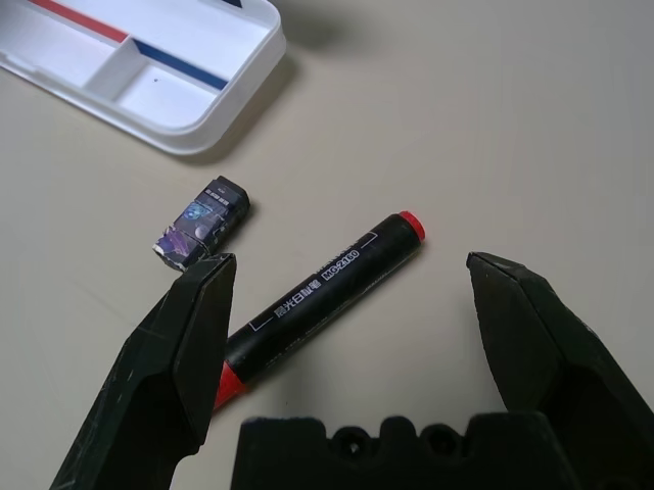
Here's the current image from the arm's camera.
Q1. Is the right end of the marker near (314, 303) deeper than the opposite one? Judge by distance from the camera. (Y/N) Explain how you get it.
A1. Ends: right (418, 220); left (203, 392)
Axis, left to right (right, down, forward): [0.77, -0.58, 0.26]
Result: Y

